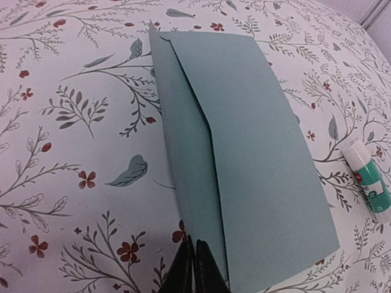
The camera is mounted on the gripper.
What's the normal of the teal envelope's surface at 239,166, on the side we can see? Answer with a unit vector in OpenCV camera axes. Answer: (0.18, -0.38, -0.91)
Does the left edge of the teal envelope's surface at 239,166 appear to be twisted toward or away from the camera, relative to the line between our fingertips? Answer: toward
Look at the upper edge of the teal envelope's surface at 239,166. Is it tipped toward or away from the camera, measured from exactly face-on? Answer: away
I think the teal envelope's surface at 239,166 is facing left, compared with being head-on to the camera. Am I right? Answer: no
